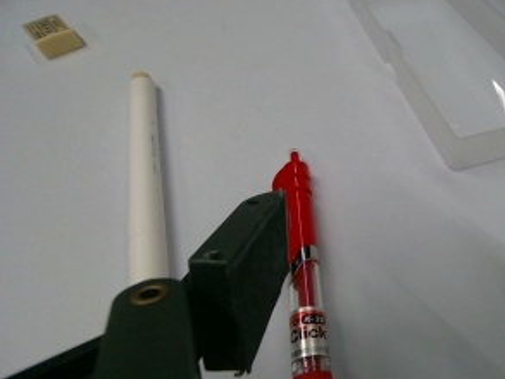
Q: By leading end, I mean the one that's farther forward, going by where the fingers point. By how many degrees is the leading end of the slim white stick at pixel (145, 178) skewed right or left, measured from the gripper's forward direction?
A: left by 26 degrees
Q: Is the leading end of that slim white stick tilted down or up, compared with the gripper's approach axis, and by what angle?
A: up by 31 degrees
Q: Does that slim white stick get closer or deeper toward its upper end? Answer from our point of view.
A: deeper
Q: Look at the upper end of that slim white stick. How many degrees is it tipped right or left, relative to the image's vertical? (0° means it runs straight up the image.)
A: left by 2 degrees
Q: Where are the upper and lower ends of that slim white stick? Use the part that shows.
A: (141, 72) and (149, 281)
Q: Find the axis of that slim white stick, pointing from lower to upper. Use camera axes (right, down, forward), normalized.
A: (-0.19, -0.71, 0.68)
